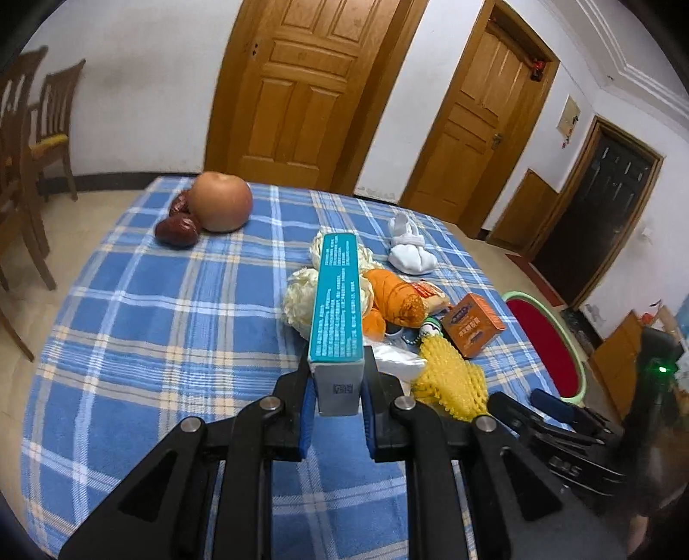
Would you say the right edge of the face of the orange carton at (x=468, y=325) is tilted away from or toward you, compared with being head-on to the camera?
toward
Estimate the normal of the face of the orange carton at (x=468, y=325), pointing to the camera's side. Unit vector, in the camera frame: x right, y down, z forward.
[-0.75, -0.11, -0.65]
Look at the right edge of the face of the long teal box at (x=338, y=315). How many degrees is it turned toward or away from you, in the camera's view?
toward by 3 degrees
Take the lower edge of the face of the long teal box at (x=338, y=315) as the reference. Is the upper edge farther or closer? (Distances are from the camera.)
farther
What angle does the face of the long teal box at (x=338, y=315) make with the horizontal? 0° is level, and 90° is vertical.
19 degrees
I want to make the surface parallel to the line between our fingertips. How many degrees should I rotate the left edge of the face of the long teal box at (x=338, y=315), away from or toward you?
turn it toward me by 2 degrees
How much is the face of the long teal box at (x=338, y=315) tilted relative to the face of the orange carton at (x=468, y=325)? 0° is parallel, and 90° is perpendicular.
57 degrees
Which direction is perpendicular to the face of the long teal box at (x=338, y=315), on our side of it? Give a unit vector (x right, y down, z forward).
[-0.02, -0.72, -0.70]
